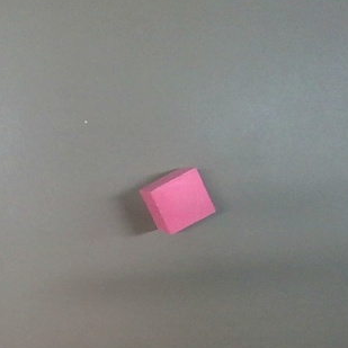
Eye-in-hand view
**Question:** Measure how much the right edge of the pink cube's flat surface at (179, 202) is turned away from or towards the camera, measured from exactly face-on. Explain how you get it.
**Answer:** Normal (right, down, forward): [0.27, 0.00, -0.96]
Result: 16 degrees away

